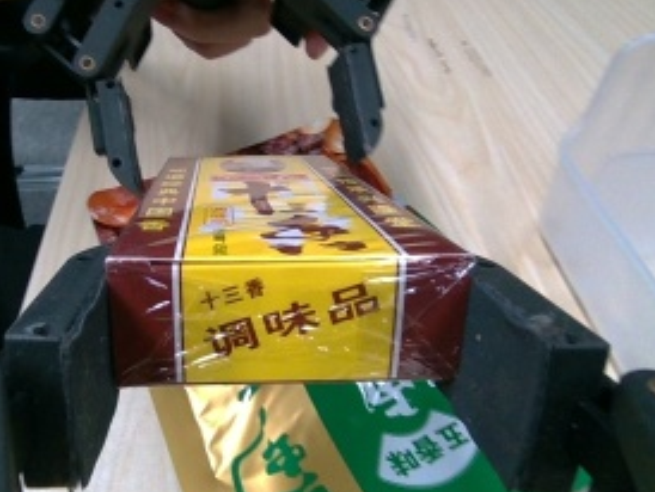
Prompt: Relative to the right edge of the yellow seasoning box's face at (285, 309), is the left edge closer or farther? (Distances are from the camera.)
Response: Closer.

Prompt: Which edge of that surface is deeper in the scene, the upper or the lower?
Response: Lower.

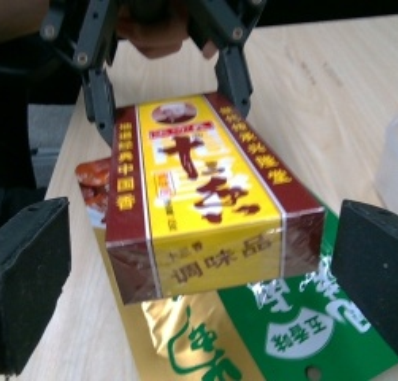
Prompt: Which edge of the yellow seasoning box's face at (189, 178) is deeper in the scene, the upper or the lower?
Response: Upper.

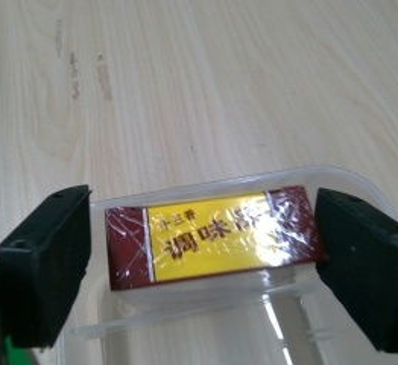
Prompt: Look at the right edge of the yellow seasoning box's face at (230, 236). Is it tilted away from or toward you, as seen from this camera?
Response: Away.

